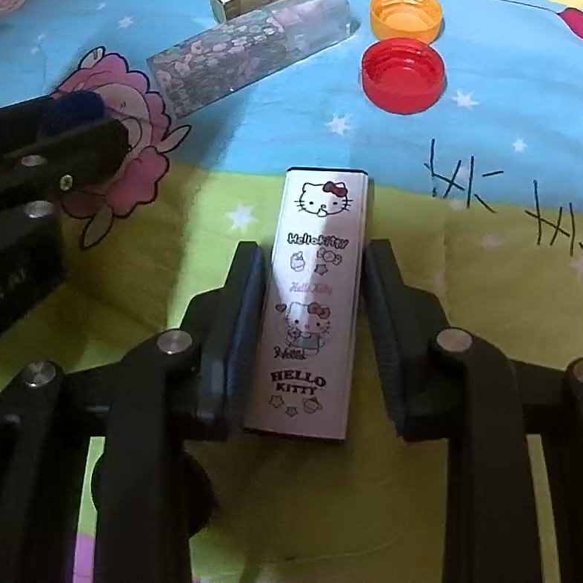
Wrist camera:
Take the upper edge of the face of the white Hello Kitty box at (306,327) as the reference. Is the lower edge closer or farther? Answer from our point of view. closer
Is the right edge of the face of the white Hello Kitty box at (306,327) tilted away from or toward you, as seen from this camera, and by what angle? 2° toward
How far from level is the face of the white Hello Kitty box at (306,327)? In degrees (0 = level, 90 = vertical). 3°
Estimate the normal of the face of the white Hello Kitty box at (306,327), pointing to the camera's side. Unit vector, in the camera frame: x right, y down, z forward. (-0.07, -0.25, -0.97)
